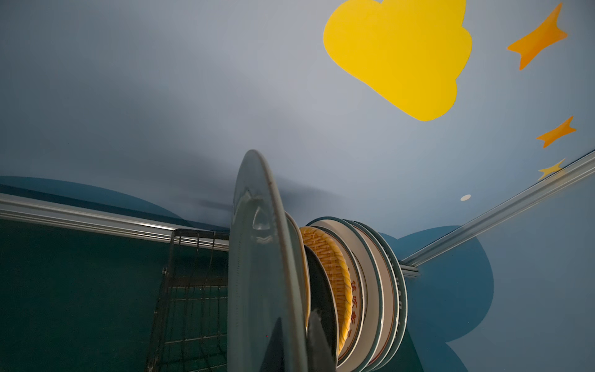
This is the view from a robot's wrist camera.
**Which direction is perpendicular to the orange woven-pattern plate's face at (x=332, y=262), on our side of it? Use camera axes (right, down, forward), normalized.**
(-0.63, -0.46, -0.63)

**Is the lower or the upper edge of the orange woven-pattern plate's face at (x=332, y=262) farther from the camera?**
the upper edge

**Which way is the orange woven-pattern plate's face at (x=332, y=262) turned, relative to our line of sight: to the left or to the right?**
left

